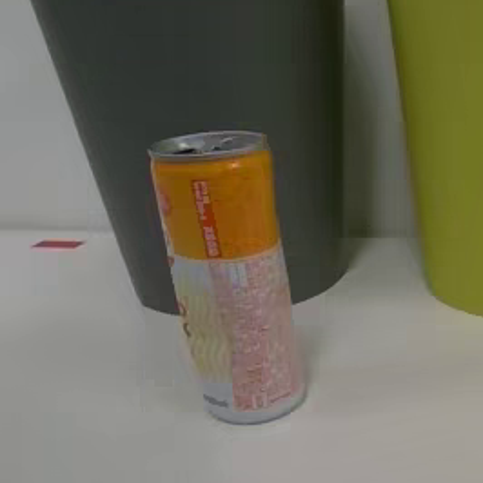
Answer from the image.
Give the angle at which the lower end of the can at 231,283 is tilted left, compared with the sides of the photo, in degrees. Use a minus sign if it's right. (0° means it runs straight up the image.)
-12
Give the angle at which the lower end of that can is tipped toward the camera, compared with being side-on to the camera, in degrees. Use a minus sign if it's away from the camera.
-22
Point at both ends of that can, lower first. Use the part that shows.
260,422 and 200,132
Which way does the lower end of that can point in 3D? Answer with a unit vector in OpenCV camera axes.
[0.15, 0.94, 0.31]
